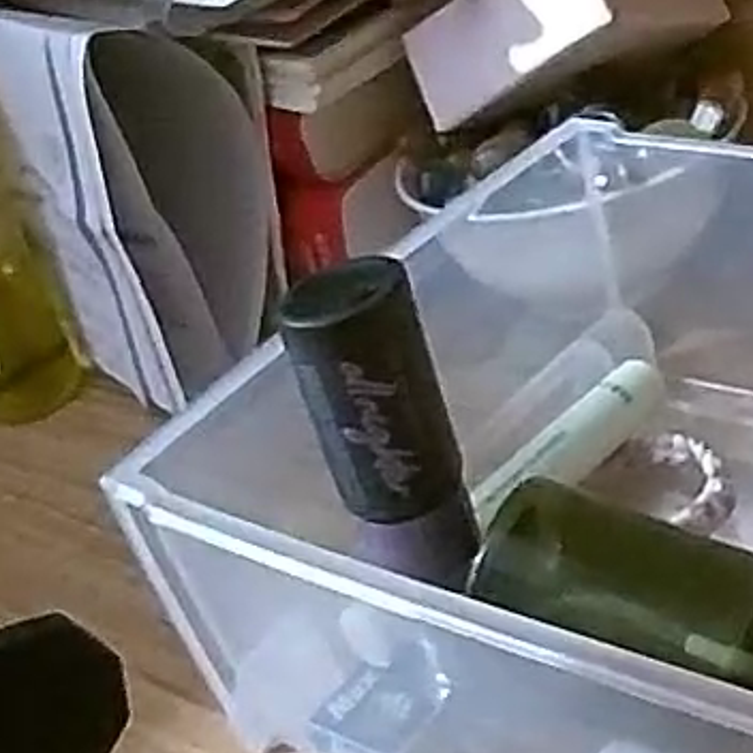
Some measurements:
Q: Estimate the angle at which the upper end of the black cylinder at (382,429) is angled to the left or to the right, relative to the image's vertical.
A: to the left by 19°
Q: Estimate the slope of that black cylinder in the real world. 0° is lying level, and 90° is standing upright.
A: 87°
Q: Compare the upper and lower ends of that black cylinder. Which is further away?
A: the lower end
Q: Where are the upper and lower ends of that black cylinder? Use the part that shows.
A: (328,268) and (441,589)
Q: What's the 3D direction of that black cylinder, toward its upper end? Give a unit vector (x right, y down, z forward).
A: (-0.30, -0.85, -0.44)
